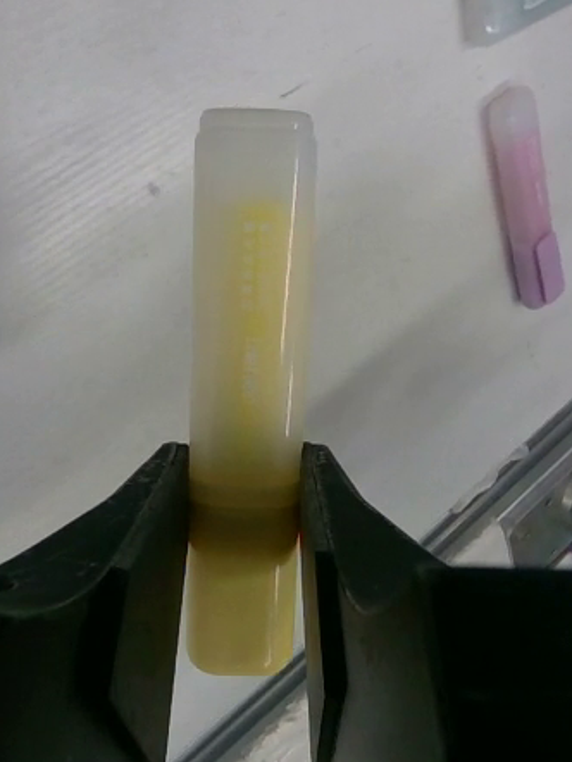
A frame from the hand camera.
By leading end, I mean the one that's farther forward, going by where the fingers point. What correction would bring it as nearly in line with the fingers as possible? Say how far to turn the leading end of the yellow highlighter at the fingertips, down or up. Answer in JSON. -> {"turn": "down", "degrees": 51}
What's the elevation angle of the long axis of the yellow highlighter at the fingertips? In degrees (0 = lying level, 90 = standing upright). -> 12°.
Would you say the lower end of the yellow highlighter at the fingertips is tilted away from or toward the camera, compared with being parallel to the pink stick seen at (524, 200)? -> Toward.
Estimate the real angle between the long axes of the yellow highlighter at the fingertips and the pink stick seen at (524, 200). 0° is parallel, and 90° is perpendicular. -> 34°.
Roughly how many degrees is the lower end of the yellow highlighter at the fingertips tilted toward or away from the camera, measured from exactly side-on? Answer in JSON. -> {"direction": "away", "degrees": 15}
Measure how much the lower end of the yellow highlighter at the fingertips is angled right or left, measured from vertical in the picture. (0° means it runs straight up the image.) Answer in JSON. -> {"direction": "left", "degrees": 2}
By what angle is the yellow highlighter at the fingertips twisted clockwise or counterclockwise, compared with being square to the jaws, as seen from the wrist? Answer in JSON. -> {"direction": "clockwise", "degrees": 4}
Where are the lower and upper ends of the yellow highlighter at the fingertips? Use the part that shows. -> (237, 675) and (259, 108)
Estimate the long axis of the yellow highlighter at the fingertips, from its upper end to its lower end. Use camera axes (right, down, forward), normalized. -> (-0.05, 0.98, 0.20)
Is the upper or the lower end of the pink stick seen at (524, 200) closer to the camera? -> The upper end.
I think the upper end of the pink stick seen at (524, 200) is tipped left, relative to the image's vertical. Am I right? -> Yes.
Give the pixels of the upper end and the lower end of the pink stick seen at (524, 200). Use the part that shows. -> (506, 87) and (541, 308)
